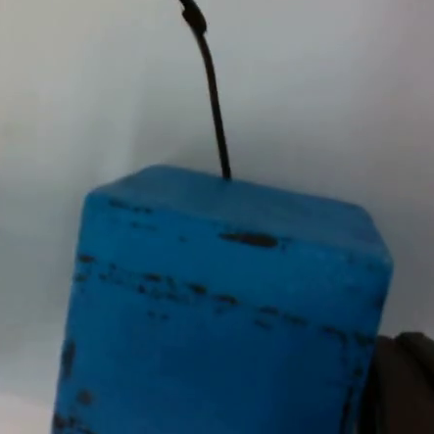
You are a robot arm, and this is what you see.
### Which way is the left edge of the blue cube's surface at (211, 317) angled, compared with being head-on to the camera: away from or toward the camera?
away

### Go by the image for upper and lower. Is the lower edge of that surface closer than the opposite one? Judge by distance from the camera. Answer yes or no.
no

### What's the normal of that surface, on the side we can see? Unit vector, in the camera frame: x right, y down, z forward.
[-0.15, 0.13, -0.98]

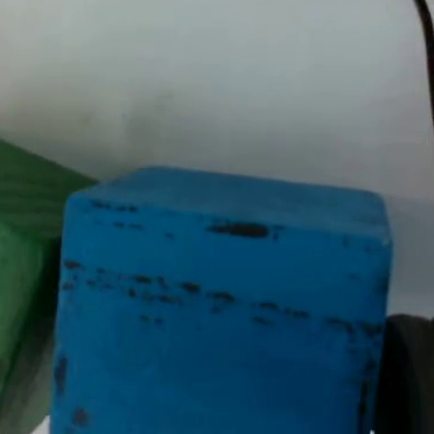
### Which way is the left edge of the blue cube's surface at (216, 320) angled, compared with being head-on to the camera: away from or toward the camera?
away

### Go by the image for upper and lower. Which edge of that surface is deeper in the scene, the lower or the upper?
lower

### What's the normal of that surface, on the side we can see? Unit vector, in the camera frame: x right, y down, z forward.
[-0.22, 0.10, -0.97]

